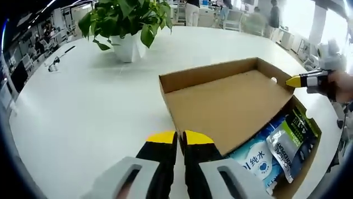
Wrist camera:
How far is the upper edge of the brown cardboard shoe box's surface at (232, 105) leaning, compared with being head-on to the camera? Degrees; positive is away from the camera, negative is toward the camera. 43
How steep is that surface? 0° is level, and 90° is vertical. 4°
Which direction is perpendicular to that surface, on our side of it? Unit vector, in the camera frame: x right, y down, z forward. [-0.04, -0.69, -0.72]
